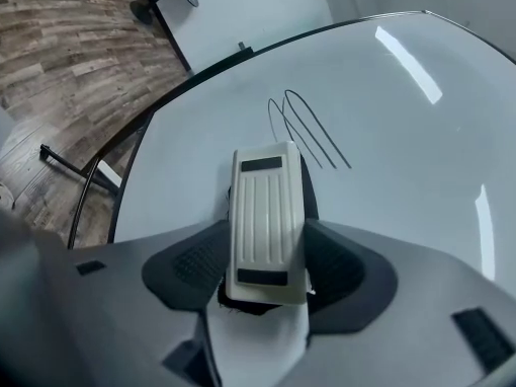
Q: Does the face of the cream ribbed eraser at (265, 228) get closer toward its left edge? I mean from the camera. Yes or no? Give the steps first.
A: Normal (right, down, forward): (-0.24, -0.17, -0.96)
Result: no
